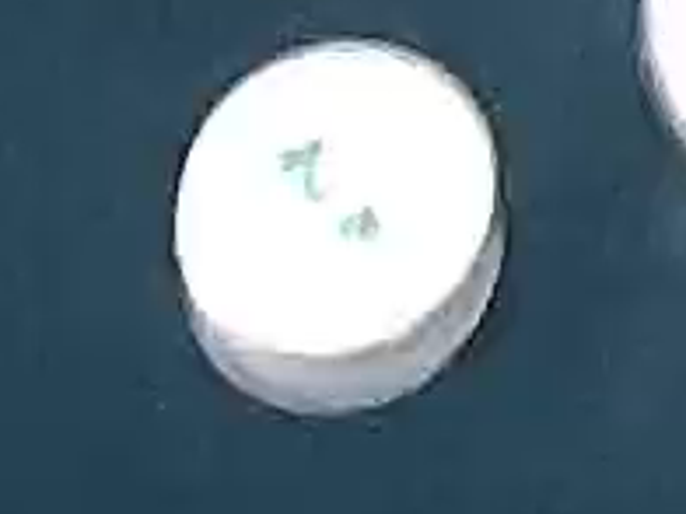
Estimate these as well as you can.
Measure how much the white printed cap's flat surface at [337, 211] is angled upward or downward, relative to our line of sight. 27 degrees up.
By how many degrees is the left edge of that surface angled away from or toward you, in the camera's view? 10 degrees away.
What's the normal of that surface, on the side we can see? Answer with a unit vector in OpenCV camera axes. [-0.15, -0.43, -0.89]
